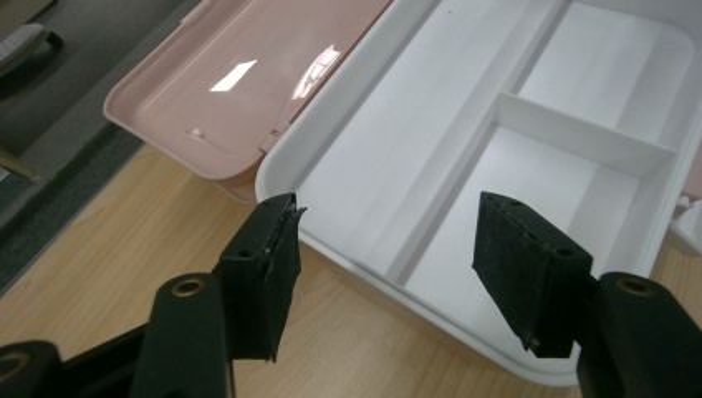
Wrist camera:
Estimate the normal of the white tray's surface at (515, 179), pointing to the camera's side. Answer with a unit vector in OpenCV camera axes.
(-0.16, -0.41, -0.90)
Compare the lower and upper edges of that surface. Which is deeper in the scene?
The upper edge.
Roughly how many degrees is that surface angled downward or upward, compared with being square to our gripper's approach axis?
42 deg upward.
